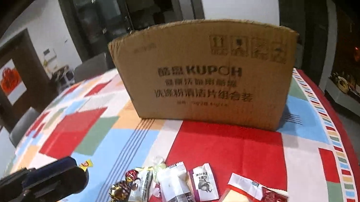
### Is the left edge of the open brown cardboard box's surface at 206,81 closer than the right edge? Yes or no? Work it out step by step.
Normal (right, down, forward): [-0.29, 0.57, -0.77]
Result: no

